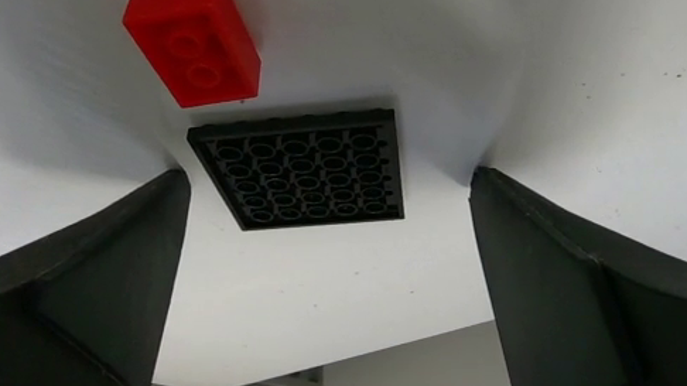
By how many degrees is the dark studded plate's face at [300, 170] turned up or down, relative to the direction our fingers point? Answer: 2° down.
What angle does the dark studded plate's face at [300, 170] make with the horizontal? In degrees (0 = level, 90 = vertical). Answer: 2°.
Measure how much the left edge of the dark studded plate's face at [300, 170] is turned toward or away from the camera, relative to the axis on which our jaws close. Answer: 1° away.
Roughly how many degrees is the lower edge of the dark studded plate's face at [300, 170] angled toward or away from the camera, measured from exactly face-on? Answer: 58° away.
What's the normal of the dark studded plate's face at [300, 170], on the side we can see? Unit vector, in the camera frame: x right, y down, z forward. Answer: x=-0.01, y=0.87, z=-0.49
